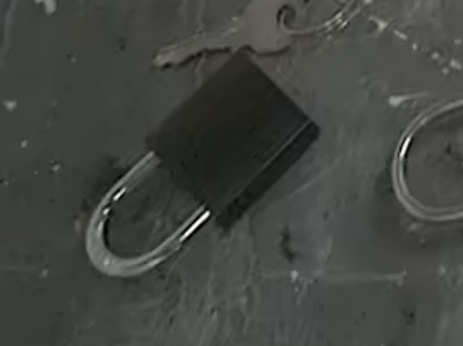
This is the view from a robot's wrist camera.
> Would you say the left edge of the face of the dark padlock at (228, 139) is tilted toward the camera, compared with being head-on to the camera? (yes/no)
no
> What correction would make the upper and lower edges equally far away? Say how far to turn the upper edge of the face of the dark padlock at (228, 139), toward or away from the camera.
turn it toward the camera by 29°
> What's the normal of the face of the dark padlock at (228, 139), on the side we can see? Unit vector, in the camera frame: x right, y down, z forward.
x=-0.39, y=-0.43, z=-0.81
